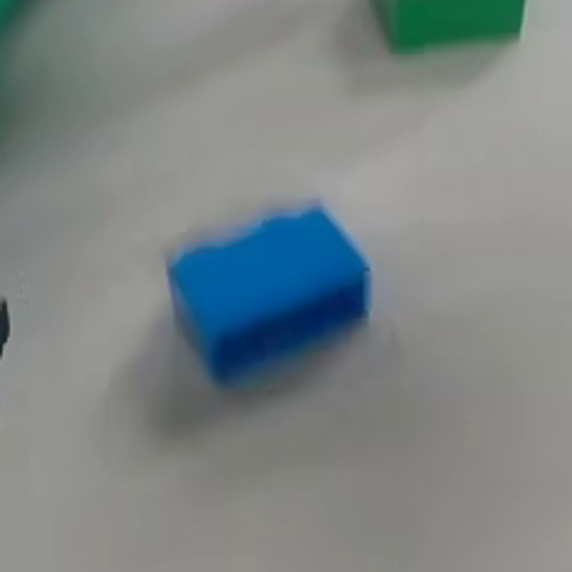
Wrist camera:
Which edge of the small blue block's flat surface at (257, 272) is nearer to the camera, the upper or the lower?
Lower
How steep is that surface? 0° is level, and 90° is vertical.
1°
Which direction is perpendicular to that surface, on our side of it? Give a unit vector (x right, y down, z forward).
x=-0.08, y=-0.64, z=-0.77
